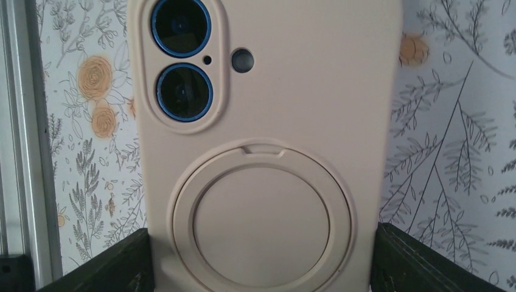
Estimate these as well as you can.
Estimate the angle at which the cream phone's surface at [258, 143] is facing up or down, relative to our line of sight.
8 deg down
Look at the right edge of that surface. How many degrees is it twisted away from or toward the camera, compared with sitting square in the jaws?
2 deg away from the camera
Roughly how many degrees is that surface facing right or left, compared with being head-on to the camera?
0 deg
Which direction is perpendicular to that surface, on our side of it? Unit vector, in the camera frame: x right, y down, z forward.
(-0.01, 0.16, -0.99)
